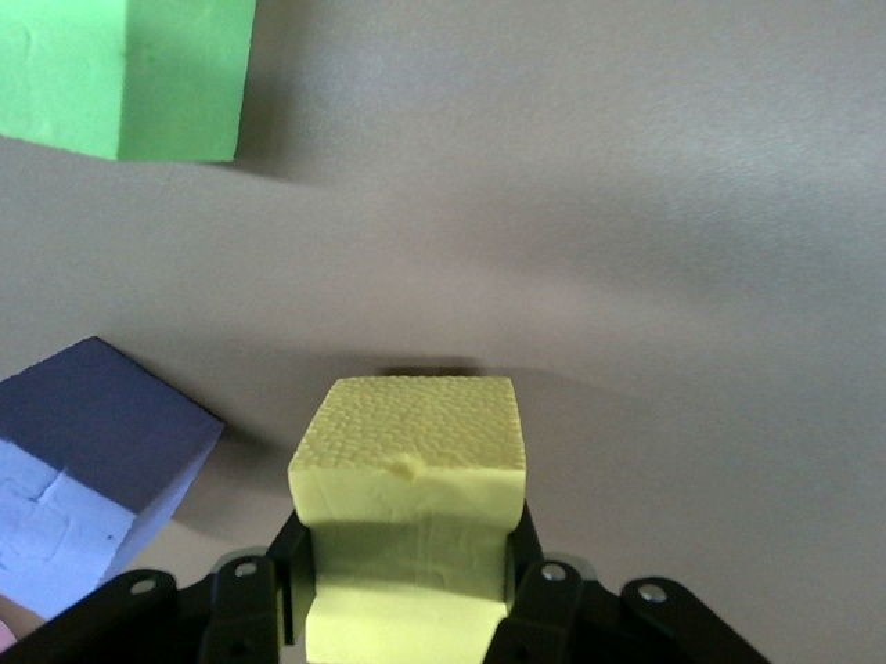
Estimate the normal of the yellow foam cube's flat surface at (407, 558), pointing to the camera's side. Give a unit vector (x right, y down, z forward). [-0.04, 0.30, -0.95]
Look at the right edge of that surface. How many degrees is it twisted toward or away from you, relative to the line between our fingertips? 2 degrees toward me.
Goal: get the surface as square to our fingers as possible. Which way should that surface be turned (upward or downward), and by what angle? Turn it 13 degrees upward.
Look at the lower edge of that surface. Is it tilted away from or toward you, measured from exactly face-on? Away from me.
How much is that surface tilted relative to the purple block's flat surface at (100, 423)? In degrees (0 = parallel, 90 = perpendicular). 87 degrees.
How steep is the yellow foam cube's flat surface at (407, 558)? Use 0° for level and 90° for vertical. 2 degrees.
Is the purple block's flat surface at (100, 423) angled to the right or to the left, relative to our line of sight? To the right.
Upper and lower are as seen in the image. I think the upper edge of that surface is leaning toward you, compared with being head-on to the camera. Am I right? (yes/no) No.
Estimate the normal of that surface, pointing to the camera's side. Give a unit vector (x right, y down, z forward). [0.57, -0.75, -0.32]
